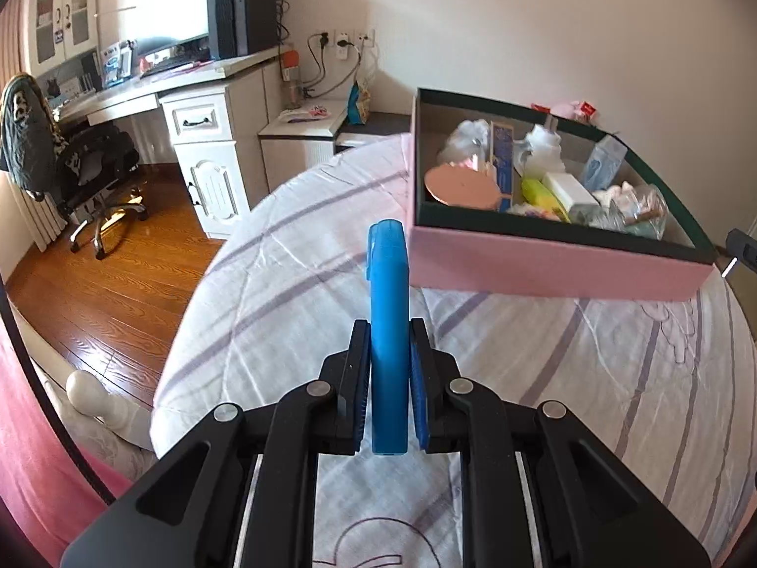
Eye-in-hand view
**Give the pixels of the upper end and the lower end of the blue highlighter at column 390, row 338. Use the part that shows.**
column 392, row 219 and column 388, row 455

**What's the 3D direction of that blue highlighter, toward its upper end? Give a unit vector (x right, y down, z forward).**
(0.02, -0.99, 0.11)

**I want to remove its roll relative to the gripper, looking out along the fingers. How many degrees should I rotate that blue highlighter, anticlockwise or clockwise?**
turn it 1 deg anticlockwise

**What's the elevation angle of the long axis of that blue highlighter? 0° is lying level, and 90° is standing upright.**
33 deg

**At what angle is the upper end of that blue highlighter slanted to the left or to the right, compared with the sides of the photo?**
1 deg right

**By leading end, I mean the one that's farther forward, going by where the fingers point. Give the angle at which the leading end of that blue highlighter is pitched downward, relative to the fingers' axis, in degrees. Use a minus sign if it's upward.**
-62

